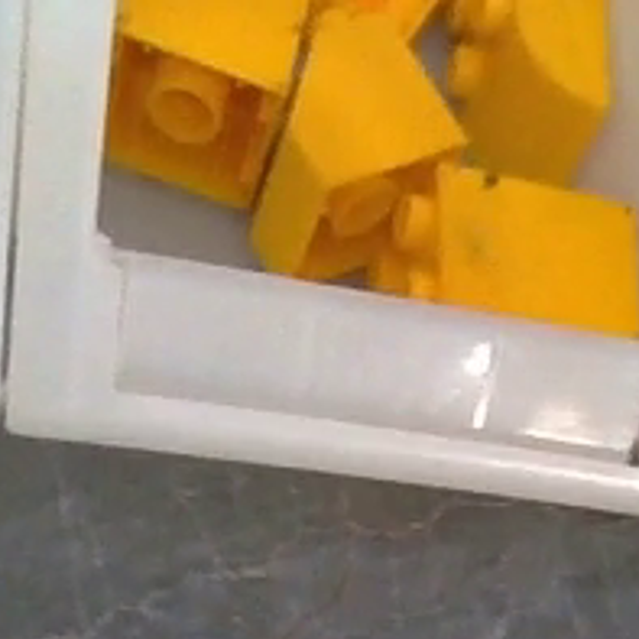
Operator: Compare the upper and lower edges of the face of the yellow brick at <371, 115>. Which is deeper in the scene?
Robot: The upper edge
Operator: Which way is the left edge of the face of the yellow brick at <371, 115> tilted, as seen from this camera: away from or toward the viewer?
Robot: Toward the viewer
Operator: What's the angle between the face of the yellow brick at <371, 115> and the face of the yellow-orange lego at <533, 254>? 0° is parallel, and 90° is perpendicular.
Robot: 1 degree
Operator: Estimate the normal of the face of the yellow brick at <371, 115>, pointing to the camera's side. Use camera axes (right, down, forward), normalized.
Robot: (0.24, -0.54, -0.80)
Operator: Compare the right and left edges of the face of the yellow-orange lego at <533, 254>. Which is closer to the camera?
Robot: The left edge
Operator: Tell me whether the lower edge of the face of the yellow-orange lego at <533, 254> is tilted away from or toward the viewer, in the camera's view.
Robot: Toward the viewer
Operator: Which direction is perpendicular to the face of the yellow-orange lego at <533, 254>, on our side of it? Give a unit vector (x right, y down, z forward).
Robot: (0.25, -0.53, -0.81)
